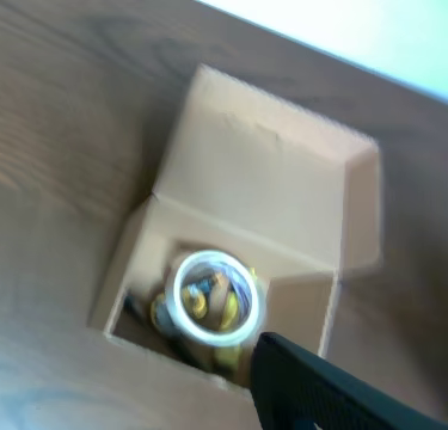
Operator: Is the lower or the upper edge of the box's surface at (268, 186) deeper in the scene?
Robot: The upper edge.
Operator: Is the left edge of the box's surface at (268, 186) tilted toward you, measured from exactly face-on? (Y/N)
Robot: Y
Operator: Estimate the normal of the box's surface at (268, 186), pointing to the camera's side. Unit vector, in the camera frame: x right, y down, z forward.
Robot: (0.47, -0.26, -0.84)
